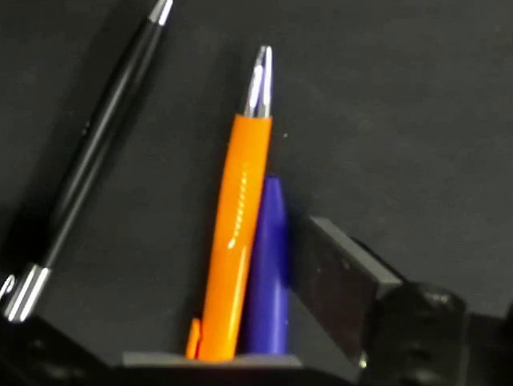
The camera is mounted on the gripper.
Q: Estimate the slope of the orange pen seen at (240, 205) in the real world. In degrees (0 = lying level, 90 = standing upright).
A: 6°.
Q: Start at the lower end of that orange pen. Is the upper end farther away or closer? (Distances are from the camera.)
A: Closer.
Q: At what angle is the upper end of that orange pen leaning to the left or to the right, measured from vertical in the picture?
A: 9° to the right.
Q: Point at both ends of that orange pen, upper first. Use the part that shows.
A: (266, 45) and (214, 365)
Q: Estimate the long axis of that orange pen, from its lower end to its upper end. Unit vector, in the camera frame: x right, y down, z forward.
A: (0.16, -0.94, -0.29)
